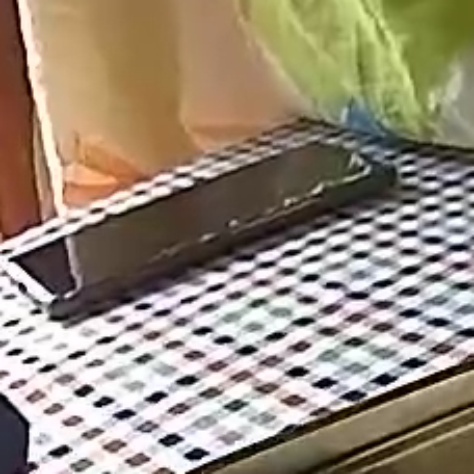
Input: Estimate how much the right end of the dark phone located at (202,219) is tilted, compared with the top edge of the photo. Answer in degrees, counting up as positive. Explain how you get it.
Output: Ends: right (388,154); left (21,291)
Result: 21
